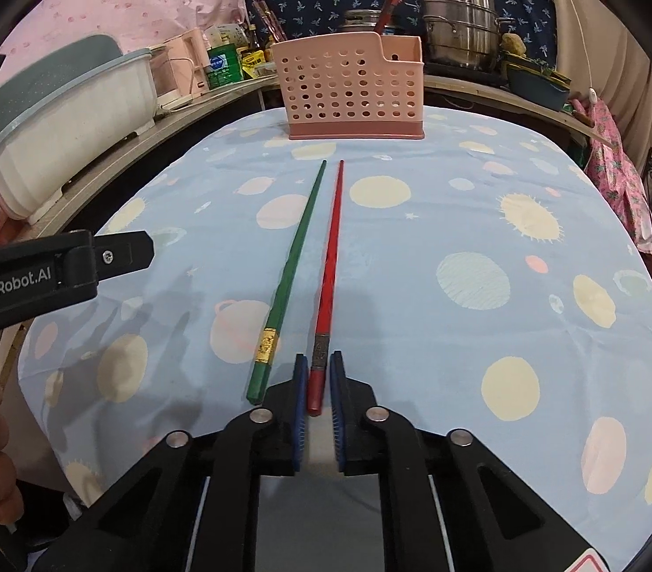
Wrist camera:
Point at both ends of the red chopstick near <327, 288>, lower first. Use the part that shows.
<313, 416> and <341, 160>
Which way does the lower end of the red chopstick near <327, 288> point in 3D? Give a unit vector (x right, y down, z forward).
[-0.09, 0.77, -0.64]
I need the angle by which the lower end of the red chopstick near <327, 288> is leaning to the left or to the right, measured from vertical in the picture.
6 degrees to the left
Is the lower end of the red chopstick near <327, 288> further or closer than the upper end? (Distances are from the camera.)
Closer
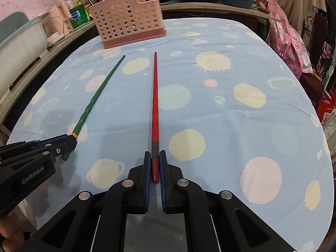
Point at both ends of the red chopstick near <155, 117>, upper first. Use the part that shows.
<155, 51> and <155, 183>
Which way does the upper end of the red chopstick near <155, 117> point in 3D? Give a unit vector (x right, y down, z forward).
[-0.06, -0.79, 0.61]
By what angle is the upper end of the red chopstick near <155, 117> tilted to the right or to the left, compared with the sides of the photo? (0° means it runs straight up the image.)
0 degrees
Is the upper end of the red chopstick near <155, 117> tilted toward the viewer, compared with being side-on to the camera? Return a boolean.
False
